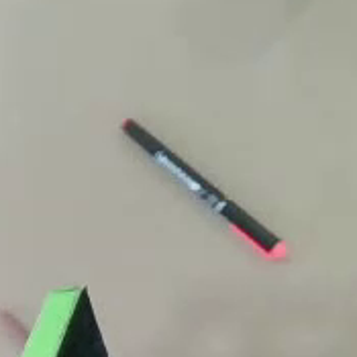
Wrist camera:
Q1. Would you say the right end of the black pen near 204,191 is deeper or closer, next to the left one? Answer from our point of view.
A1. Closer

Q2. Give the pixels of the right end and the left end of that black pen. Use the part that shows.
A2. 286,258 and 124,122

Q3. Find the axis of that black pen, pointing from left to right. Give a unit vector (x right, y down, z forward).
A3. (0.74, 0.63, -0.25)

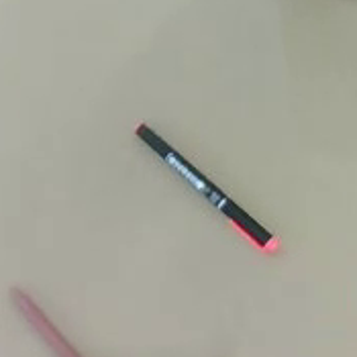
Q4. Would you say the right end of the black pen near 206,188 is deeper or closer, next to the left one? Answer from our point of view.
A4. Closer

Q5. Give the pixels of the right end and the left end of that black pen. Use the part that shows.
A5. 275,250 and 137,126

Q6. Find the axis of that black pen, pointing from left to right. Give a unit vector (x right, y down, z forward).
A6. (0.72, 0.66, -0.21)

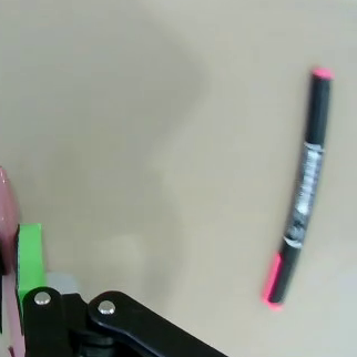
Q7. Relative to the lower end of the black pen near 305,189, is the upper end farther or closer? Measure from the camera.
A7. Closer

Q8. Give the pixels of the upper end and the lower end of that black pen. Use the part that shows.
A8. 324,69 and 270,306

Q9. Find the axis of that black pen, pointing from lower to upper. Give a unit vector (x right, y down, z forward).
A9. (0.07, -0.89, -0.45)

